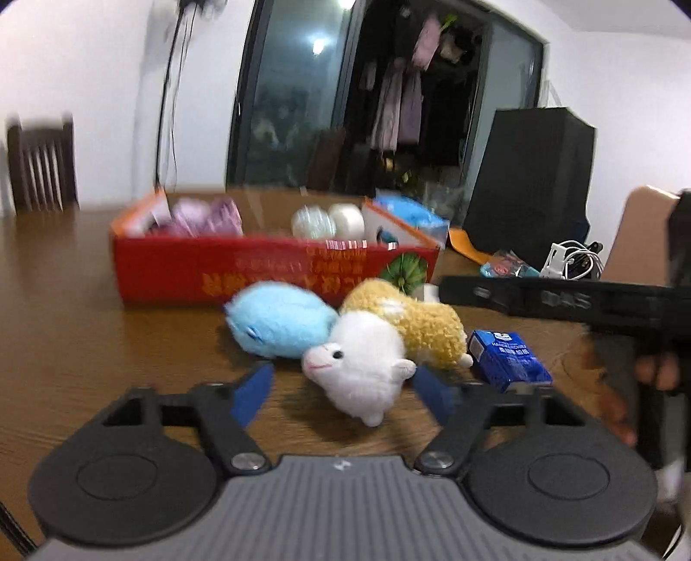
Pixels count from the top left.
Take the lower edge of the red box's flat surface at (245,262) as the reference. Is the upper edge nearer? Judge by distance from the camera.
yep
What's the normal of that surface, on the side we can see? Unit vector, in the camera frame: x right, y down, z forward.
[0.30, 0.50, -0.81]
